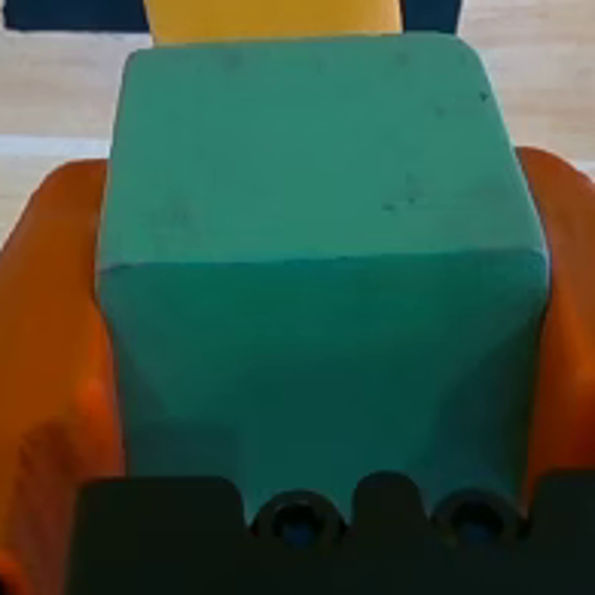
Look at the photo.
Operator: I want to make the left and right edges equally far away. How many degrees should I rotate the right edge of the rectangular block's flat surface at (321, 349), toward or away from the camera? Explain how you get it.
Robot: Normal (right, down, forward): [0.04, 0.61, -0.79]
Result: turn it toward the camera by 4 deg
